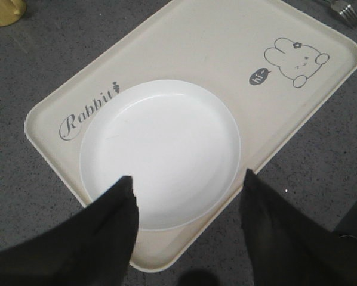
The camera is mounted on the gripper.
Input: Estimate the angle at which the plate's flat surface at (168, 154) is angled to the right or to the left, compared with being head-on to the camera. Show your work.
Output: Normal (right, down, forward): (-0.14, -0.37, -0.92)
Result: 11° to the left
